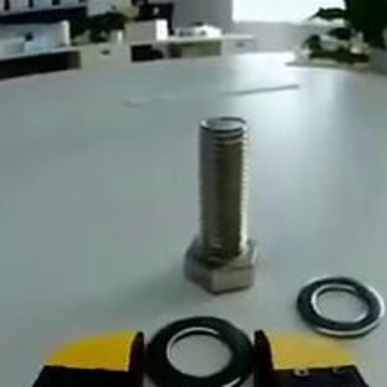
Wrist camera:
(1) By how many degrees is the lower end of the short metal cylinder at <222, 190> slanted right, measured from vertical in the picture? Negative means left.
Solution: 1
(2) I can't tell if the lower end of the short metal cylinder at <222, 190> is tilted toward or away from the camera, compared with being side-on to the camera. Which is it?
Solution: away from the camera
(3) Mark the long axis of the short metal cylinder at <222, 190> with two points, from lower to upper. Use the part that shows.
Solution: <223, 262> and <221, 117>
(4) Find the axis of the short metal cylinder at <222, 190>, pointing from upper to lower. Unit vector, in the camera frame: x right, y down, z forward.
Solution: x=0.04, y=0.91, z=0.40
